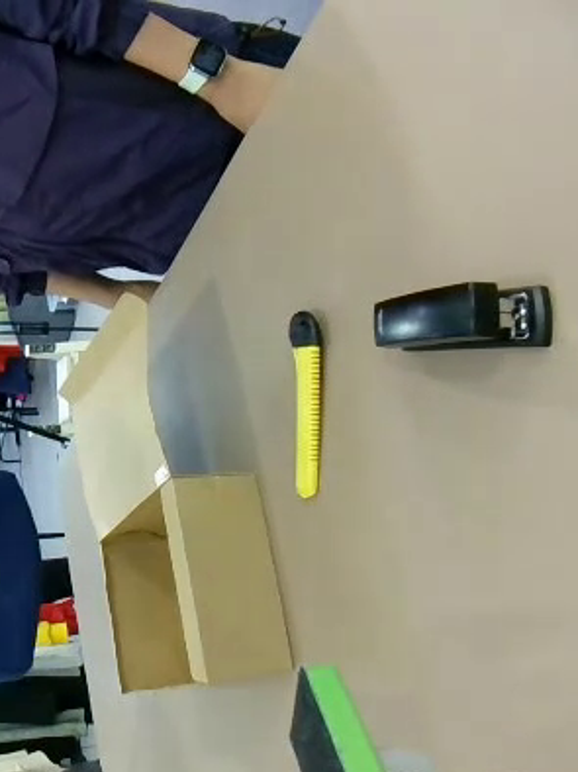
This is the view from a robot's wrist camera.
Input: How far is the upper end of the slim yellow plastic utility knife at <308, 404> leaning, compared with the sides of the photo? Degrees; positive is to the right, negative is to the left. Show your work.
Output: Ends: upper <307, 312>; lower <306, 496>
Result: 0
